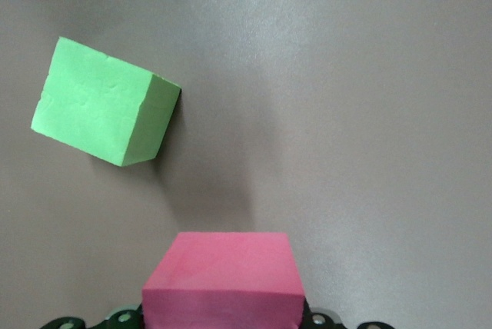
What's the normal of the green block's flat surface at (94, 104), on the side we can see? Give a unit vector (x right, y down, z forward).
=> (-0.06, 0.10, -0.99)
